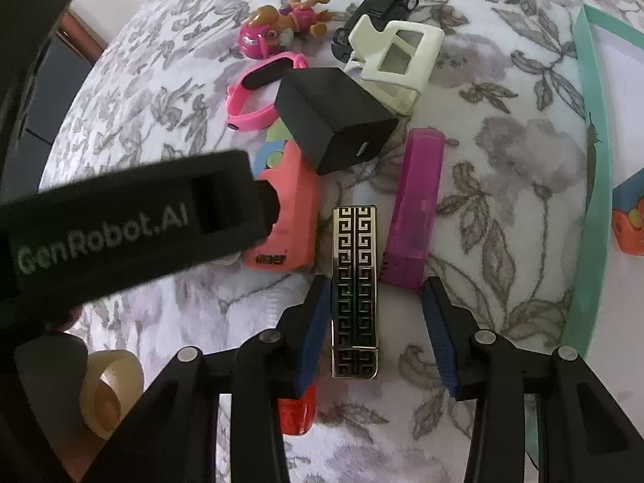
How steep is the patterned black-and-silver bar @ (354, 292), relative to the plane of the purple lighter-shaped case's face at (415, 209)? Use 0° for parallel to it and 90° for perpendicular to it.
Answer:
3 degrees
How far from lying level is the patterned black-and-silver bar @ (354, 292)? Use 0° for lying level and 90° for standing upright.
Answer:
1 degree
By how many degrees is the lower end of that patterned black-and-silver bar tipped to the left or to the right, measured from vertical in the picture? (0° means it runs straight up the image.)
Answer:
0 degrees
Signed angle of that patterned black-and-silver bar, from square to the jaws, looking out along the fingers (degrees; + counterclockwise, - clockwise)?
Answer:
0
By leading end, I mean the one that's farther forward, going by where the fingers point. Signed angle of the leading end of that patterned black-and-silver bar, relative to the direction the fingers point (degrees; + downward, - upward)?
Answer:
-58
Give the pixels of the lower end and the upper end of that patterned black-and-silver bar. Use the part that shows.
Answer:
(355, 379) and (355, 205)
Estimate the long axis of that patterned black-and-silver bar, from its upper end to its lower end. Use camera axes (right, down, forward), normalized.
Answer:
x=-0.04, y=0.98, z=-0.18
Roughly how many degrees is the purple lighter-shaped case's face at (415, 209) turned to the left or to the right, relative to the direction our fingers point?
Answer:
11 degrees left
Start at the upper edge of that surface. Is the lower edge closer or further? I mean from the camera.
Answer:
closer
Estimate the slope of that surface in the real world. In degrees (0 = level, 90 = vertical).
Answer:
1 degree
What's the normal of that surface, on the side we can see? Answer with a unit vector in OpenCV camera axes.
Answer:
x=-0.34, y=-0.14, z=-0.93
